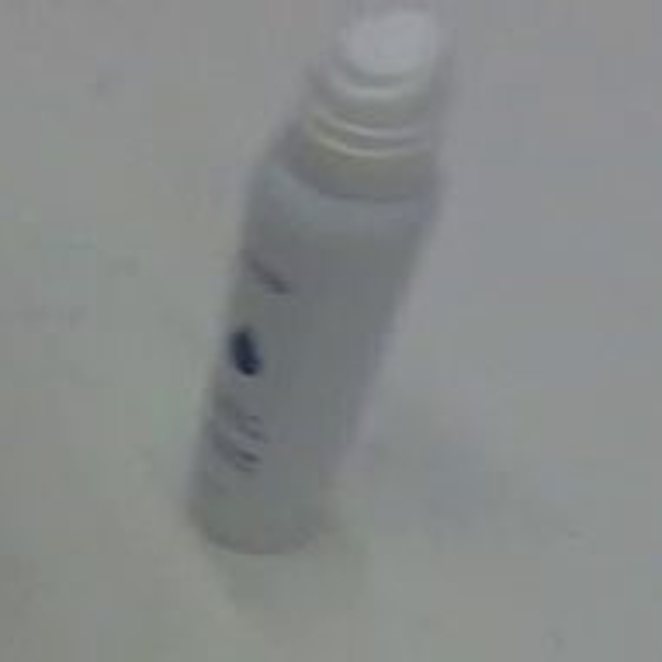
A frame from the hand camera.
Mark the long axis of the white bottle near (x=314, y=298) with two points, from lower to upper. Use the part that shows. (x=238, y=550) and (x=402, y=8)
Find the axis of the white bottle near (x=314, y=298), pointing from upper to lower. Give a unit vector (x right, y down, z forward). [-0.21, 0.72, 0.66]
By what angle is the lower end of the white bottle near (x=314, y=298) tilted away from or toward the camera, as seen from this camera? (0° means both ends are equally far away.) Away by 42 degrees
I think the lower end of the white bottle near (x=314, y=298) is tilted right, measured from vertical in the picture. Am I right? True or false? False
